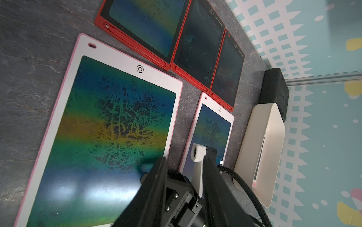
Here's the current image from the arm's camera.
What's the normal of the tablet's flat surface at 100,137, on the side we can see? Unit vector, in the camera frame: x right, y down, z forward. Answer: x=0.63, y=-0.02, z=-0.78
